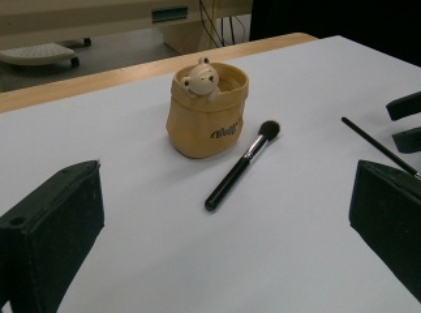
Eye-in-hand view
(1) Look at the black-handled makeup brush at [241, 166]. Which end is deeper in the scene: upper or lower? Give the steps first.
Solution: Ends: upper [276, 122]; lower [207, 209]
Axis, lower to upper (right, down, forward): (0.52, -0.55, 0.65)
Result: the upper end
